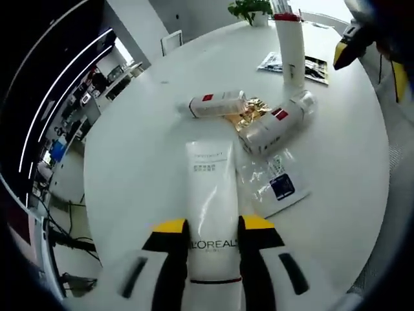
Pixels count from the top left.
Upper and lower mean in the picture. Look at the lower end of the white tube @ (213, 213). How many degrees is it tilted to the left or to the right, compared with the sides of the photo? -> To the right by 3 degrees.
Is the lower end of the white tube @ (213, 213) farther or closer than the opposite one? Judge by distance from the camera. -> Closer.
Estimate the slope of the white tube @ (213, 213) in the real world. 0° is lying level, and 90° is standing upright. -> 4 degrees.
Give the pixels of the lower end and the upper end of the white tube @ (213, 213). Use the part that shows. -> (217, 283) and (209, 141)
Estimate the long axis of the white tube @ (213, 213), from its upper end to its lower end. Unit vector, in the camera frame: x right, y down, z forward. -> [0.03, 0.80, -0.60]
